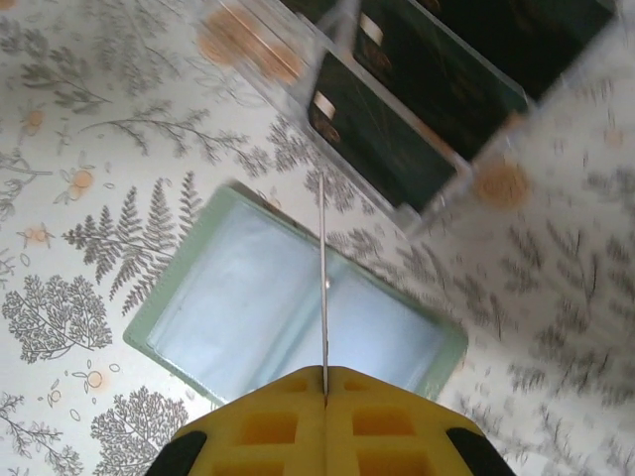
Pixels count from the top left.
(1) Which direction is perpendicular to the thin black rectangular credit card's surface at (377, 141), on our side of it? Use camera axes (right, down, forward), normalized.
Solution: [-0.70, 0.50, -0.51]
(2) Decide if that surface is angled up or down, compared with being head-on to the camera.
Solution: down
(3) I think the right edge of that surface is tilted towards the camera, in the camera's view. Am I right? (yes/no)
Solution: yes
